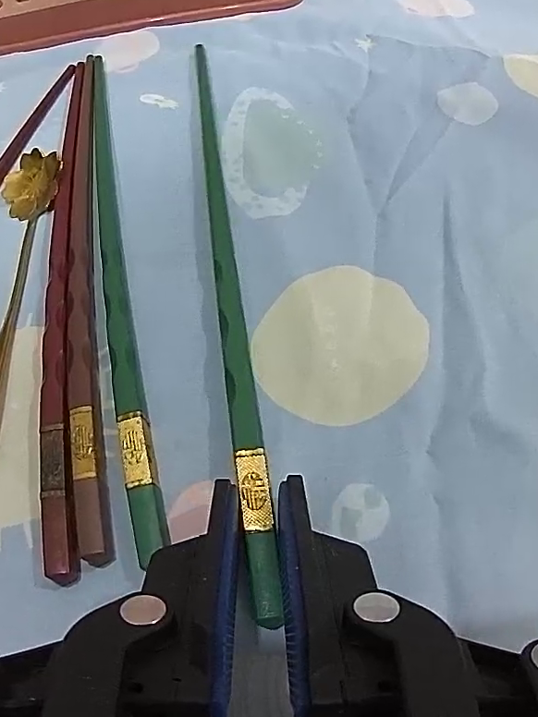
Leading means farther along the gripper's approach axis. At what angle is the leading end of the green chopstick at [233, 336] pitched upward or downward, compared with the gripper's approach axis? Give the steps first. Ends: upper [199, 44]; lower [273, 628]
Axis, lower to upper (right, down, forward): [-0.14, -0.83, 0.54]
Fingers: [-0.01, -0.26, 0.97]
Result: 42° up
